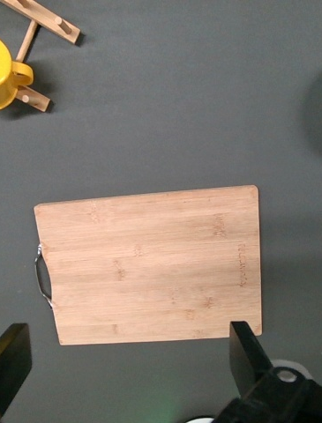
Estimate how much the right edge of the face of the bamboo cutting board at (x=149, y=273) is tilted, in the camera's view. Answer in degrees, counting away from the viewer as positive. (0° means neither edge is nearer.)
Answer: -5
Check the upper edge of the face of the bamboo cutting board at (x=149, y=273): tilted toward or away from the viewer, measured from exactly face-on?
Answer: Toward the viewer
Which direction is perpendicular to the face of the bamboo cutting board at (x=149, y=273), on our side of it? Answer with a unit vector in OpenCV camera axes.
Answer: x=-0.05, y=0.22, z=-0.97
